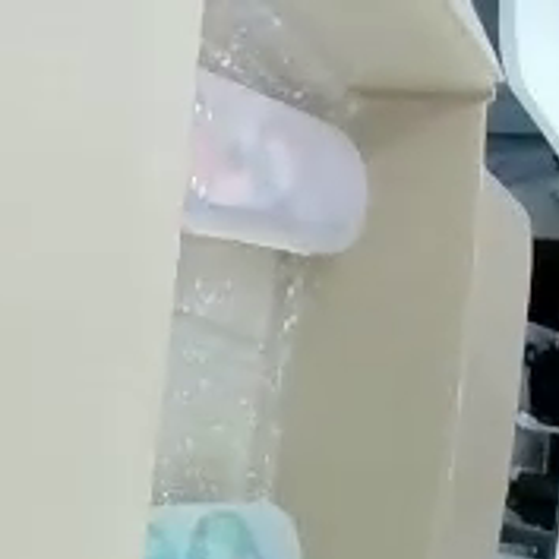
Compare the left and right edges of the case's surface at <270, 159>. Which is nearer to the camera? Left.
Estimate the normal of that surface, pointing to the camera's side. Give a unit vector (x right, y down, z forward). [0.81, -0.01, -0.59]
